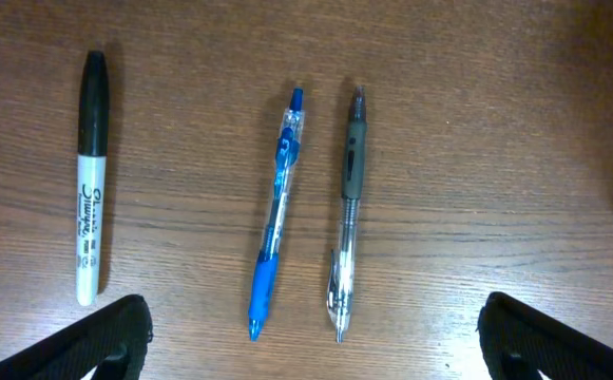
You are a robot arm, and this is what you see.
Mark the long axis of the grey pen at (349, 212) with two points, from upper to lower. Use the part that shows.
(362, 87) and (335, 342)
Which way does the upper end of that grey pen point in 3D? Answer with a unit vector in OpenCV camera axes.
(0.07, -0.97, -0.24)
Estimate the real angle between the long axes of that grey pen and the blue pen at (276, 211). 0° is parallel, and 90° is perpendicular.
7°
